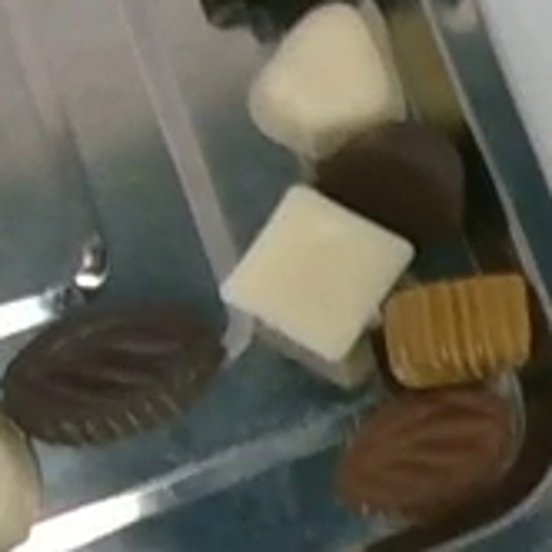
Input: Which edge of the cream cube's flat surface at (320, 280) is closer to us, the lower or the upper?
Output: Lower.
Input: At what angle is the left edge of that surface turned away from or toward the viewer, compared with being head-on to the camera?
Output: 5 deg away.
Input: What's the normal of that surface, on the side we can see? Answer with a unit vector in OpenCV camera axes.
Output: x=-0.11, y=-0.20, z=-0.97
